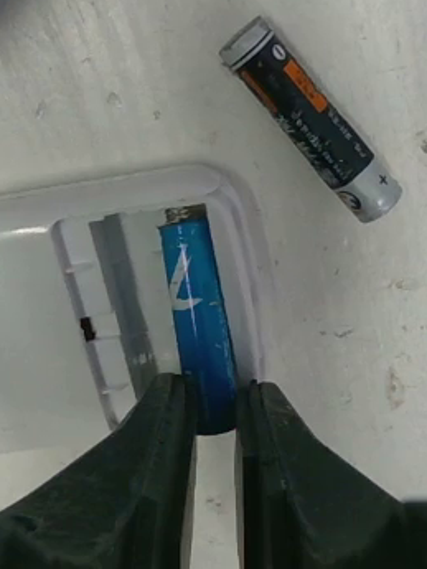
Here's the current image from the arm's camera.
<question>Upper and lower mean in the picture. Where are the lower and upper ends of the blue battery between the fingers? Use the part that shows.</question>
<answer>(222,432) and (180,208)</answer>
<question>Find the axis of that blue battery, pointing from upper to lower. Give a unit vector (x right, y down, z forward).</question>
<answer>(0.17, 0.97, 0.19)</answer>
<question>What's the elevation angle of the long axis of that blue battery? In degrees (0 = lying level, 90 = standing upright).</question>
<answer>15°.</answer>
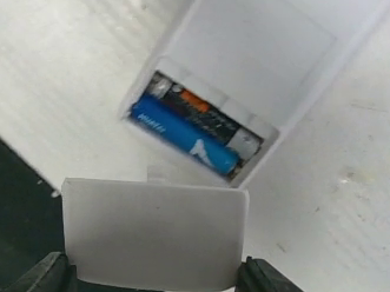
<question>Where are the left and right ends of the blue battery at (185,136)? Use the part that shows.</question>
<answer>(135,103) and (234,168)</answer>
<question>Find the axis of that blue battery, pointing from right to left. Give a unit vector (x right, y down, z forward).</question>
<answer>(-0.83, -0.54, -0.15)</answer>
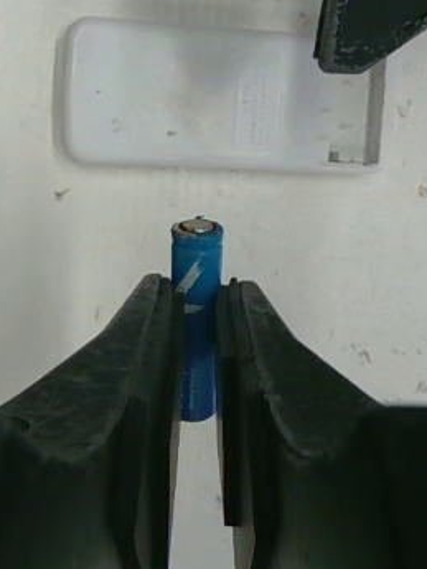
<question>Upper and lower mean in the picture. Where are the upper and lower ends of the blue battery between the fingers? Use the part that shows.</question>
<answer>(196,218) and (199,421)</answer>
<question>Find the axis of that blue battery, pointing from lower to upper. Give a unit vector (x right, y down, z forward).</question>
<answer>(-0.01, -0.91, -0.41)</answer>
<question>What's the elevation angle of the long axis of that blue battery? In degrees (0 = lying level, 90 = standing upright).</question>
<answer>11°.</answer>
